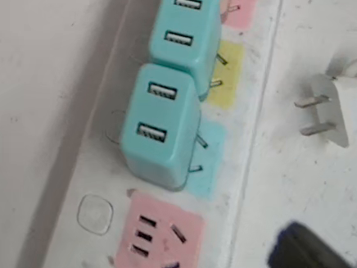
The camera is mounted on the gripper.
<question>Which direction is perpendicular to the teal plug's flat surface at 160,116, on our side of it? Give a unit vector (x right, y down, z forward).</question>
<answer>(-0.08, -0.28, -0.96)</answer>
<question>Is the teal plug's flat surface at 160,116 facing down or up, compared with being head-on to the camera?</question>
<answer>up</answer>
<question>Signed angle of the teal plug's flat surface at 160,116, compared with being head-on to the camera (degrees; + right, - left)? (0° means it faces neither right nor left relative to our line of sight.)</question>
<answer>-6</answer>
